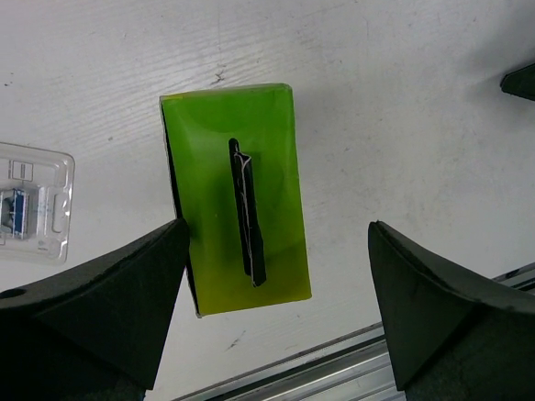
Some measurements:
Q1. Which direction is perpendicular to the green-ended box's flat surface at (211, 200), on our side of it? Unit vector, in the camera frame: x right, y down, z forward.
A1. x=0.04, y=0.24, z=-0.97

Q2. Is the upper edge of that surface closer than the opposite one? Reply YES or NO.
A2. YES

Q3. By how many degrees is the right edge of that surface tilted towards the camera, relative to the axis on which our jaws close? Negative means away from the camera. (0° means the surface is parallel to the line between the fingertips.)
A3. -7

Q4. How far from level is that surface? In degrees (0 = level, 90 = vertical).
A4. 2 degrees.

